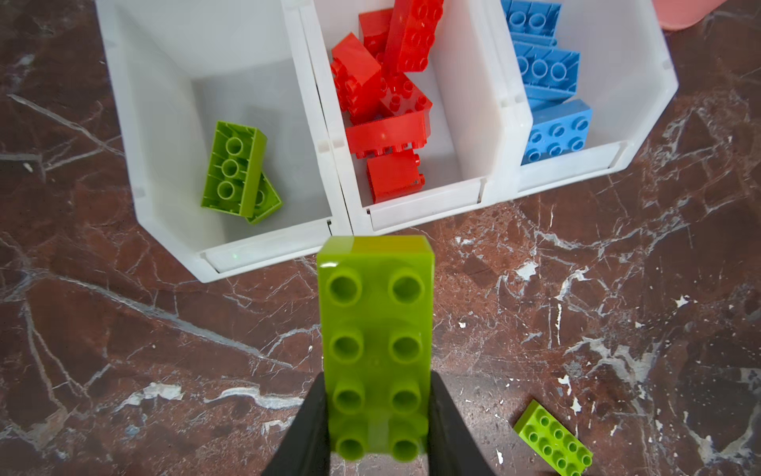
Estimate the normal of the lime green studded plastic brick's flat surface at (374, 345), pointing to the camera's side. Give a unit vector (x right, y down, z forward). [0.02, 0.20, -0.98]
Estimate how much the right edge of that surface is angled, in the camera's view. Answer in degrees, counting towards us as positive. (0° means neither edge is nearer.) 0
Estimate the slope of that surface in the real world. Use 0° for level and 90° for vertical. 15 degrees
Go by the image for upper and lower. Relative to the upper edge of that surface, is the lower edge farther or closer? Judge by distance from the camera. farther
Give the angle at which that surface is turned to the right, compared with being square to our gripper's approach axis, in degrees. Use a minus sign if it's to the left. 0
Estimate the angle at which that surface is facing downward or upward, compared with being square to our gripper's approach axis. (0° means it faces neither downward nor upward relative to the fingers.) 16 degrees up
